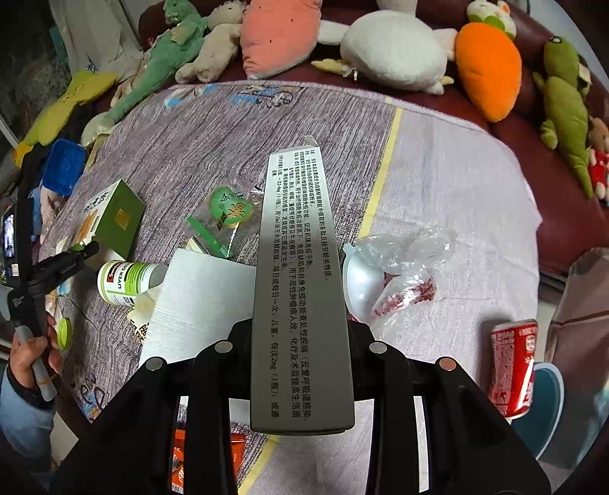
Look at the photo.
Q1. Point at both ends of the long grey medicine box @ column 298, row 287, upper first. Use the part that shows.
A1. column 295, row 137 and column 303, row 436

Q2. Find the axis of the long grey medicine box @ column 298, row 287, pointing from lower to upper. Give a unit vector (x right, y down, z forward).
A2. [-0.04, -0.80, 0.60]

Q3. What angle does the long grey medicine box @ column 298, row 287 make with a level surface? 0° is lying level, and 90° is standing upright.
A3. 13 degrees

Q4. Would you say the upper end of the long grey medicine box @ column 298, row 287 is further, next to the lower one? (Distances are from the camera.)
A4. yep

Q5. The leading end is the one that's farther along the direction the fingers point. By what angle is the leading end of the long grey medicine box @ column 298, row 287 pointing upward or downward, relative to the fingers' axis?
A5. 38 degrees up

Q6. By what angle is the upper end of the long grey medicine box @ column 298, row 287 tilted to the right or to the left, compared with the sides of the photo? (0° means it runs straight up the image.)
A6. 2 degrees left

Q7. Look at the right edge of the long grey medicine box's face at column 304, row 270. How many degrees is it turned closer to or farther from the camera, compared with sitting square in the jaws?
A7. 7 degrees closer

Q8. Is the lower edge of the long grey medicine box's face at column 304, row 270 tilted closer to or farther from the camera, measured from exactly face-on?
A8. closer

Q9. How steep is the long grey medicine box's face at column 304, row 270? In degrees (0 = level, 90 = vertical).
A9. 12 degrees

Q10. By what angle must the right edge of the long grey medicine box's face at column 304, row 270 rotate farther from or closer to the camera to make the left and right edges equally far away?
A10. turn it 7 degrees farther from the camera

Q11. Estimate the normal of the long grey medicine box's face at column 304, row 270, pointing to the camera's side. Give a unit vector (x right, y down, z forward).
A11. [-0.10, -0.58, -0.81]

